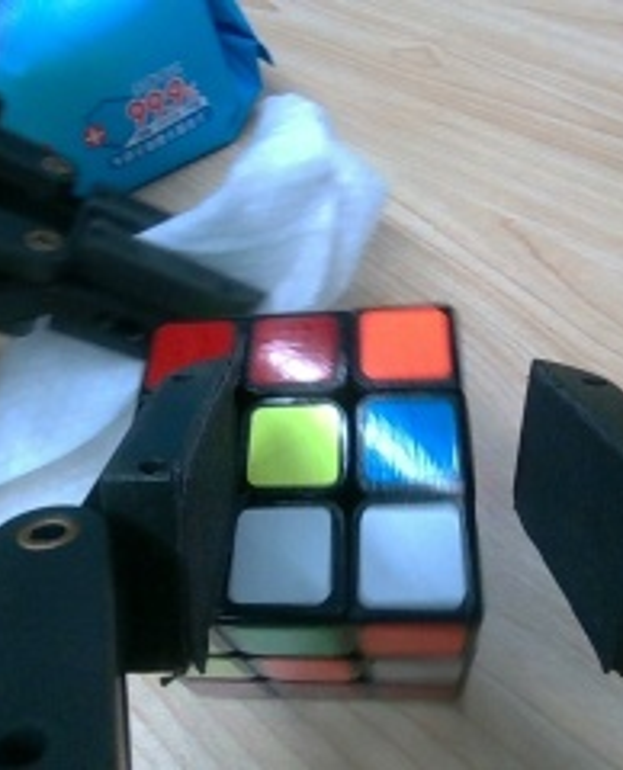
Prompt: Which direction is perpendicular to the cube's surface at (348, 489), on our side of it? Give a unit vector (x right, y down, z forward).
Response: [-0.19, -0.51, -0.84]

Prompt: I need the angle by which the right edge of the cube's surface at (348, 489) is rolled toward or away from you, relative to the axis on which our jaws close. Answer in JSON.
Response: {"direction": "toward", "degrees": 11}

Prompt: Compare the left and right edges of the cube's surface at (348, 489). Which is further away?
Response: Left

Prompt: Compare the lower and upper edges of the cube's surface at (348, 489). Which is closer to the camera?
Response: Lower

